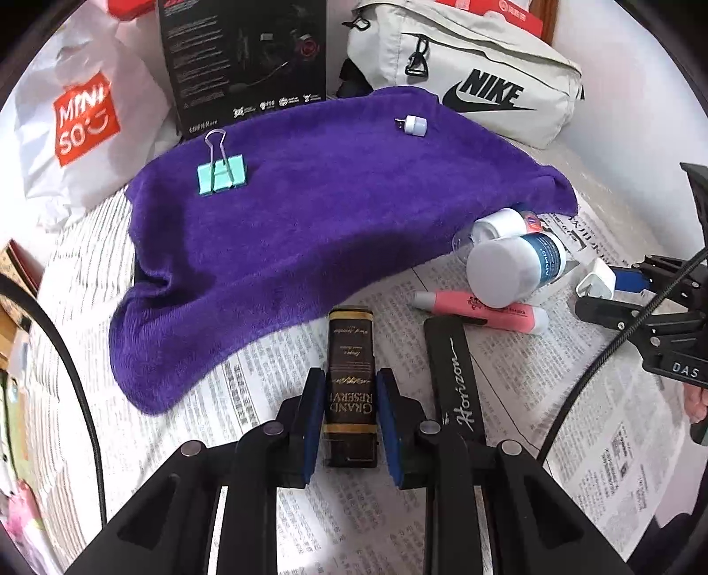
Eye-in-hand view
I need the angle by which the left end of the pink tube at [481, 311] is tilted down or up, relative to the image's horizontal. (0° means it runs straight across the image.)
13 deg up

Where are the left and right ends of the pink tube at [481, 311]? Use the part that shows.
[414, 295] and [547, 327]

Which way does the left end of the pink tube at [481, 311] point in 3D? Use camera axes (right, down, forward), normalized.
x=-0.98, y=-0.20, z=0.10

